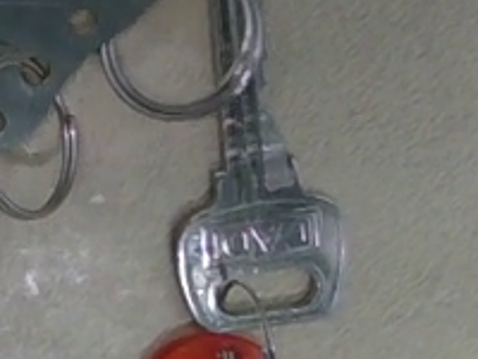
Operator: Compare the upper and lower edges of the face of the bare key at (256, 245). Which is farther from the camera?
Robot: Lower.
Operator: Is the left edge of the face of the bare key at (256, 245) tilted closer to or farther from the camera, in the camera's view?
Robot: Closer.
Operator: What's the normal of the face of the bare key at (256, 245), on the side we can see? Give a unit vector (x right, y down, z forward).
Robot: [0.39, 0.27, -0.88]
